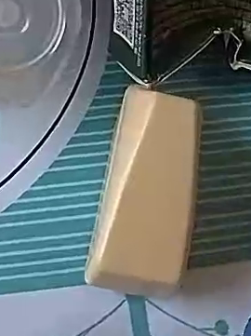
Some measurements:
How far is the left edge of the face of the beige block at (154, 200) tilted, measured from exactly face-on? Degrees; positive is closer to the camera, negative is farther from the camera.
4

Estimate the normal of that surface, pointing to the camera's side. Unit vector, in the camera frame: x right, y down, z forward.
(0.02, -0.02, -1.00)

